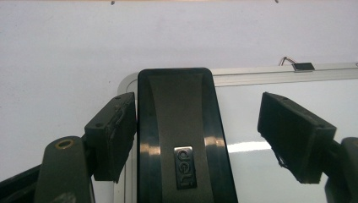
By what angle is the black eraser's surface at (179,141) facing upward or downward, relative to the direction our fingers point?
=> upward by 45 degrees
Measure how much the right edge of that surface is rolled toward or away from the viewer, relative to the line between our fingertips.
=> away from the viewer by 3 degrees
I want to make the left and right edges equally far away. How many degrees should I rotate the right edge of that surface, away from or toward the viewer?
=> turn it toward the viewer by 3 degrees
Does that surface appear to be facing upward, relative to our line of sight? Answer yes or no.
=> yes
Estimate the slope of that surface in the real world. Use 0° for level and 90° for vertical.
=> 1 degree
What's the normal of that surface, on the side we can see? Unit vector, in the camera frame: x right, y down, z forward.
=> (0.05, -0.45, -0.89)
